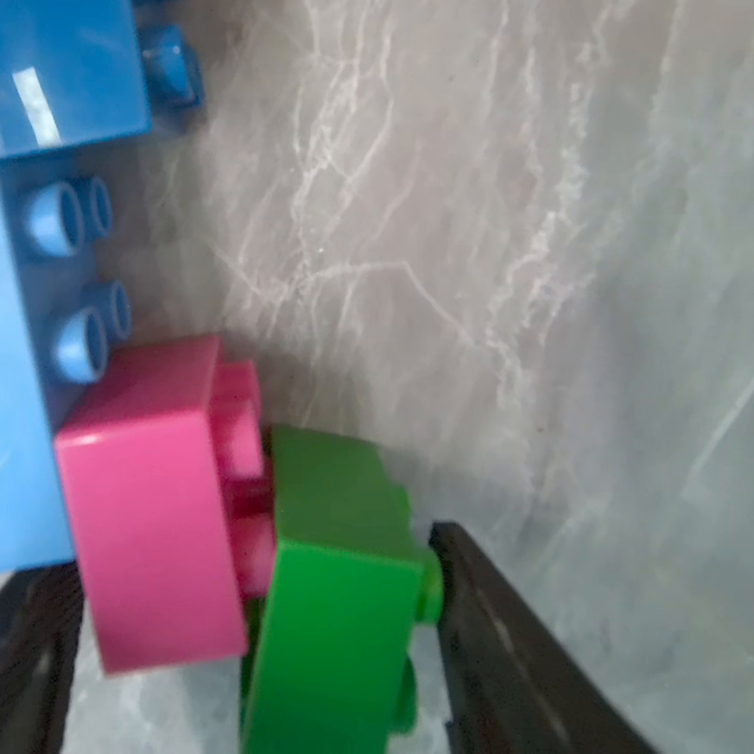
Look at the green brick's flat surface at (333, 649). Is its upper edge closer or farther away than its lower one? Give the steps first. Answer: Normal (right, down, forward): [0.18, 0.34, -0.92]
Result: Closer.
